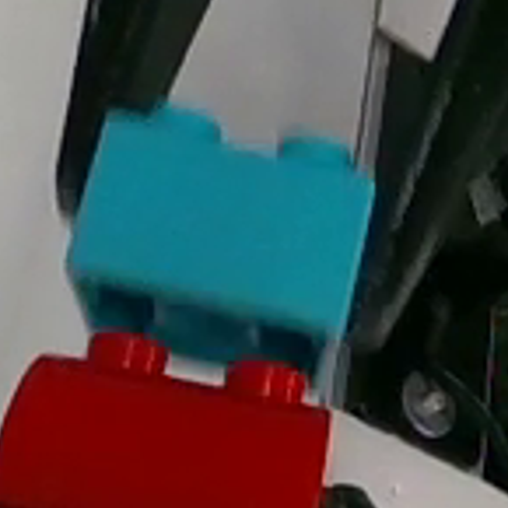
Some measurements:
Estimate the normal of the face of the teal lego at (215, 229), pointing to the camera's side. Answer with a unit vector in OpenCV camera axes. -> [-0.01, -0.41, -0.91]
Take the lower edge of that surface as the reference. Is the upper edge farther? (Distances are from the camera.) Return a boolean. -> True
